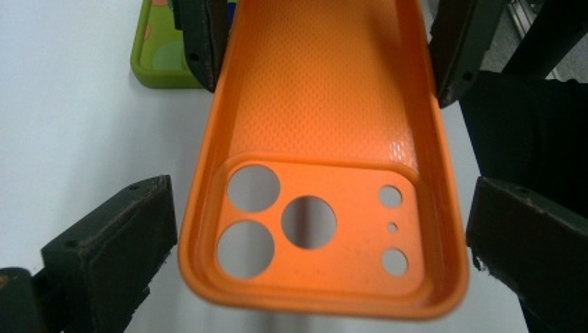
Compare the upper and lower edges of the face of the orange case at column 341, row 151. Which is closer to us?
Lower
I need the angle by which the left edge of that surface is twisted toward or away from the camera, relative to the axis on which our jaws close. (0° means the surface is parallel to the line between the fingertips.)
Toward by 2°
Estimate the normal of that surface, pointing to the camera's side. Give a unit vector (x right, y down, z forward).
(0.04, -0.43, -0.90)
